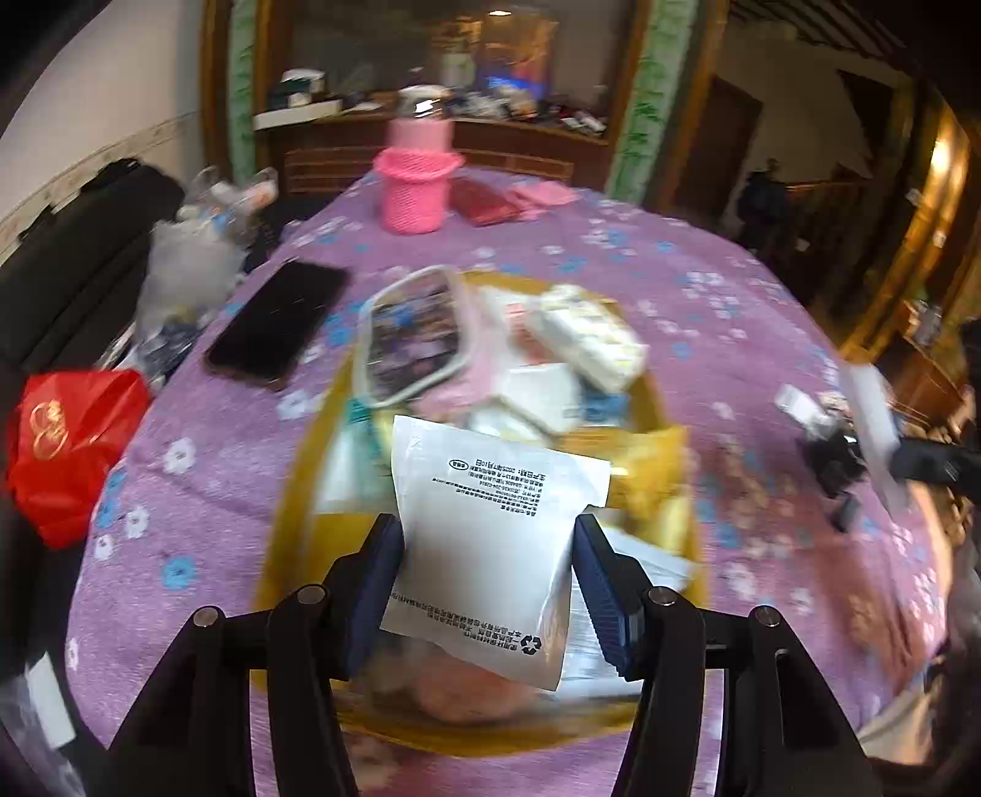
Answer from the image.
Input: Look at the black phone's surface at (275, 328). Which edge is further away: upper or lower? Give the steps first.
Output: Normal (right, down, forward): x=0.30, y=-0.63, z=-0.72
Result: the upper edge
